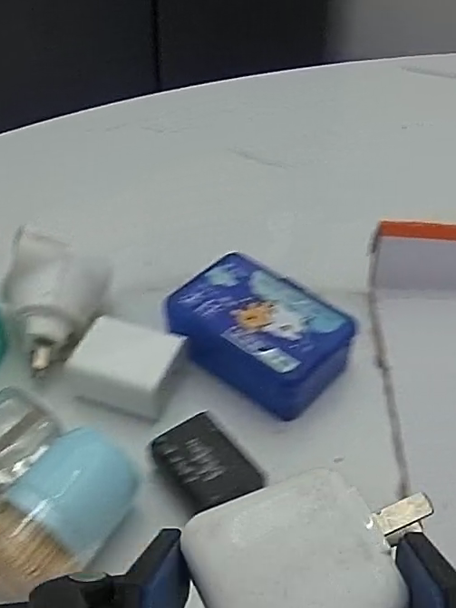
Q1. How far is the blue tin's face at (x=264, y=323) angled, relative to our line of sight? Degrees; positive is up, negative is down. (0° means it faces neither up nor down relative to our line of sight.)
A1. 45

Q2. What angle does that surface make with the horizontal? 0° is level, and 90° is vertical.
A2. 1 degree

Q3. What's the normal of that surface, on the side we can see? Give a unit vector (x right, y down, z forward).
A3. (-0.02, -0.72, -0.69)

